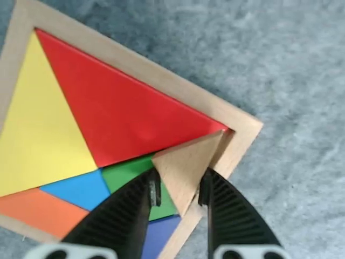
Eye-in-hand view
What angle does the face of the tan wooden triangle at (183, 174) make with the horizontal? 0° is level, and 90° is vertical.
4 degrees
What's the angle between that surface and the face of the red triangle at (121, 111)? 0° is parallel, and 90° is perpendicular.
5 degrees
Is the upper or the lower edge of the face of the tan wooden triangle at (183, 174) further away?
lower
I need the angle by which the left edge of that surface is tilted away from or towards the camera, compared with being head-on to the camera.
2 degrees away
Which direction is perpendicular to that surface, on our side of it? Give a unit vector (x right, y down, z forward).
[-0.07, 0.37, -0.93]
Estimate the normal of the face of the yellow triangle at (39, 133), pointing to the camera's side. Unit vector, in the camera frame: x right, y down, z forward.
[-0.06, 0.30, -0.95]
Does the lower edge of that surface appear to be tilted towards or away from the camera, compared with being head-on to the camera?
away
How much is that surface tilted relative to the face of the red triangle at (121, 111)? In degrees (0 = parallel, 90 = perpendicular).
1 degree
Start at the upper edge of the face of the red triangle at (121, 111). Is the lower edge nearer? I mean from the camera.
no
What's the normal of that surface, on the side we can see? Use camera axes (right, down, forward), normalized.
[-0.04, 0.30, -0.95]
